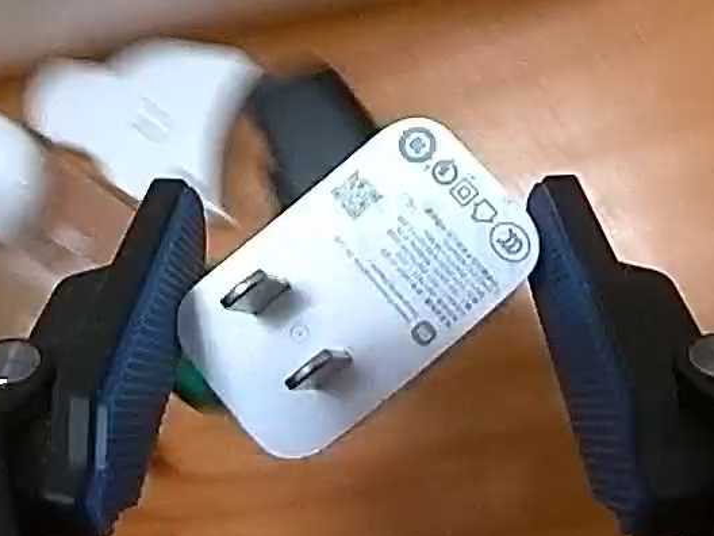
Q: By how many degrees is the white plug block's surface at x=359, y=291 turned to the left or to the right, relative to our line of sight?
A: 2° left
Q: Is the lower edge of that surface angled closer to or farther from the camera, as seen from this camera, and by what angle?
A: 3° farther
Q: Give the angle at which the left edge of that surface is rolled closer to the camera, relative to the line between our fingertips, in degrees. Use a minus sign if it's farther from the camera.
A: -2
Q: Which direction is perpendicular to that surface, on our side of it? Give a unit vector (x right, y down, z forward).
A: [-0.04, 0.02, -1.00]
